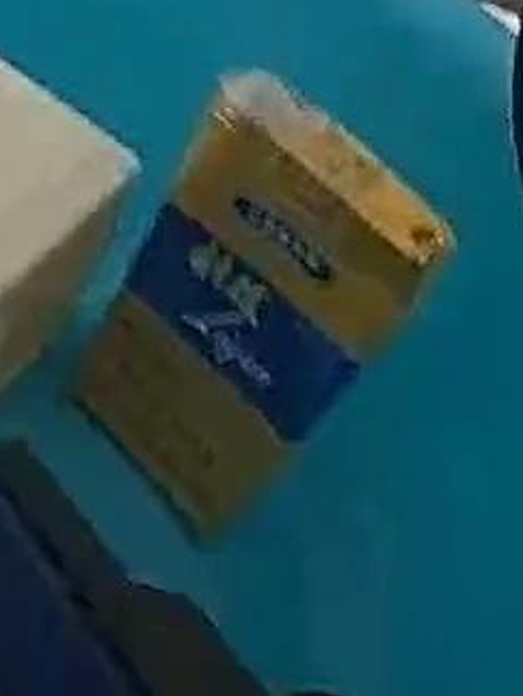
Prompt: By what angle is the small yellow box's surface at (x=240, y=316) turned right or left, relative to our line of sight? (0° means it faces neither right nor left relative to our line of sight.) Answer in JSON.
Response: {"direction": "left", "degrees": 28}

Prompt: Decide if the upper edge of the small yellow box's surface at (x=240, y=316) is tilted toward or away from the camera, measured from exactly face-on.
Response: Toward.

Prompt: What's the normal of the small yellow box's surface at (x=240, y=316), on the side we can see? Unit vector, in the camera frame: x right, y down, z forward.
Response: x=-0.43, y=0.39, z=-0.82

